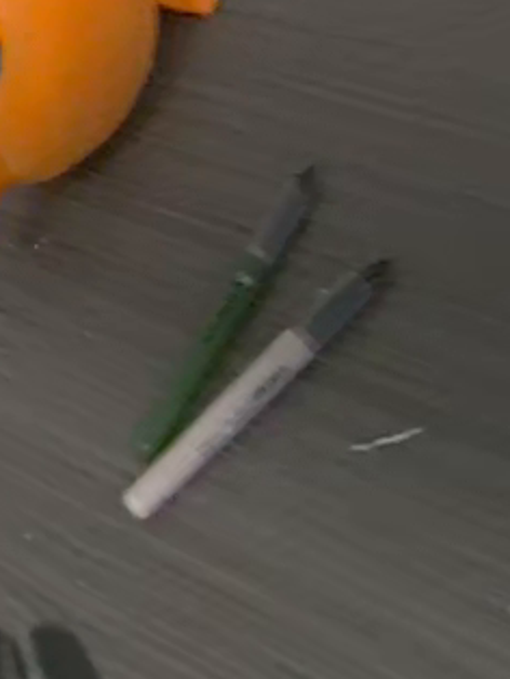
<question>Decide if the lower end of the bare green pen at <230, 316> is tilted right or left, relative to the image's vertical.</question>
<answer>left</answer>
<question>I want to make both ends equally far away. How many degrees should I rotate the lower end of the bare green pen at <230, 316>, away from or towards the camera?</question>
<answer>turn it away from the camera by 17 degrees</answer>
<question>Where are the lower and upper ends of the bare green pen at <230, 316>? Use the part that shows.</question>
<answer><144, 465> and <314, 170></answer>
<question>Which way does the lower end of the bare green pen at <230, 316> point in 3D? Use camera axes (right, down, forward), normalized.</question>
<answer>x=-0.51, y=0.81, z=-0.29</answer>
